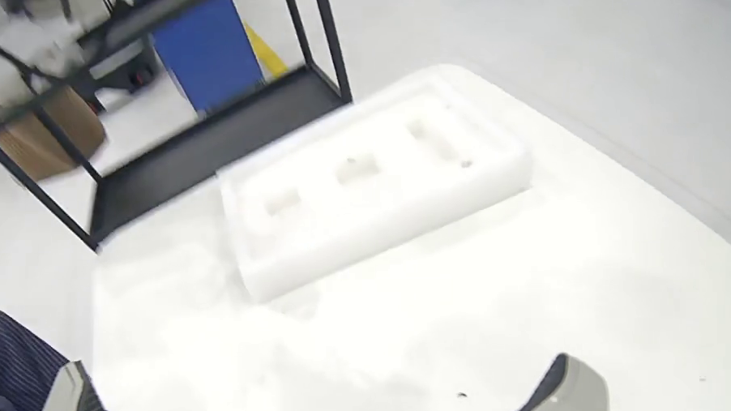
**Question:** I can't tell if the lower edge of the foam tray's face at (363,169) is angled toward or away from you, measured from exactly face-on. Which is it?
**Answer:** Toward me.

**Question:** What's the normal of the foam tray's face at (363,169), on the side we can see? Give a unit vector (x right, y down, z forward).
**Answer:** x=-0.20, y=-0.74, z=-0.64

